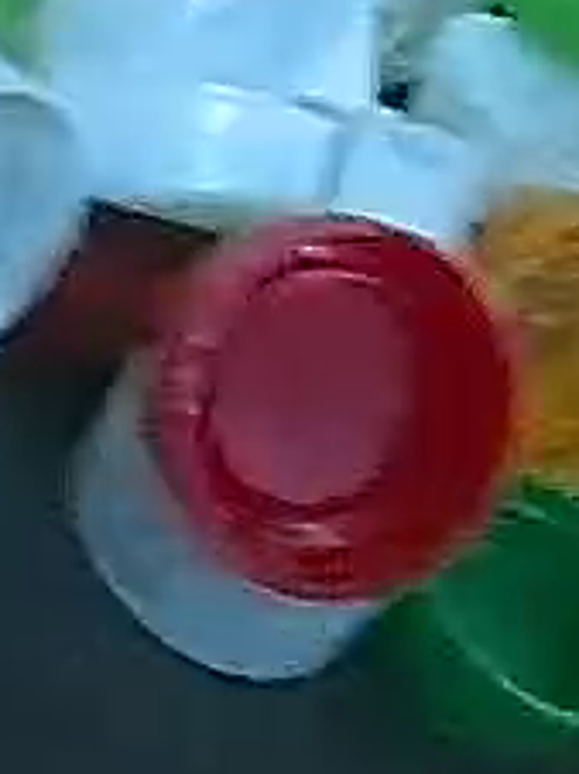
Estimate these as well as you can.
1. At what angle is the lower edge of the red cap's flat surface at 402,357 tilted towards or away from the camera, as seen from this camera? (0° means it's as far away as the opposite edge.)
Away by 5 degrees.
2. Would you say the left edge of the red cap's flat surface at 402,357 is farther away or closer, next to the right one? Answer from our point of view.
Closer.
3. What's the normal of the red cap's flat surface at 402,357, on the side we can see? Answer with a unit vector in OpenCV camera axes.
(0.30, 0.09, -0.95)
